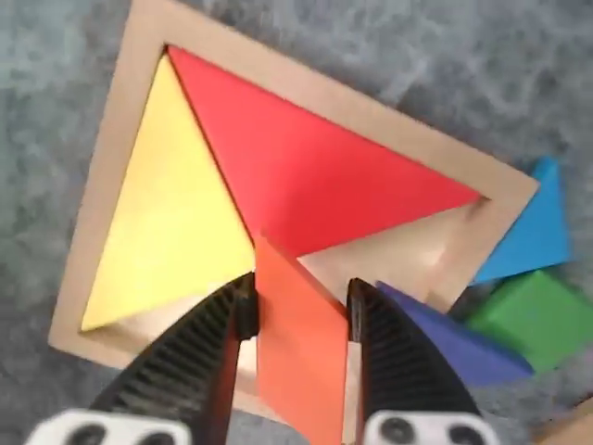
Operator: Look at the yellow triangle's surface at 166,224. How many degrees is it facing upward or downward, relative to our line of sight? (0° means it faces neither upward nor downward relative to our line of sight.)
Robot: downward by 25 degrees
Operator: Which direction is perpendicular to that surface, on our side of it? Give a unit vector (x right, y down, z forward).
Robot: (-0.06, 0.40, -0.91)
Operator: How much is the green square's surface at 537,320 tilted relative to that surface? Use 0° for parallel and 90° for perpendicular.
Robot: 3 degrees
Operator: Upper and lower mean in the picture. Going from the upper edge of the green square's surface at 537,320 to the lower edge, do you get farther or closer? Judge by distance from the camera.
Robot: farther
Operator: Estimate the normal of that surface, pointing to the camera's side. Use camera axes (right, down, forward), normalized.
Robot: (-0.01, 0.41, -0.91)
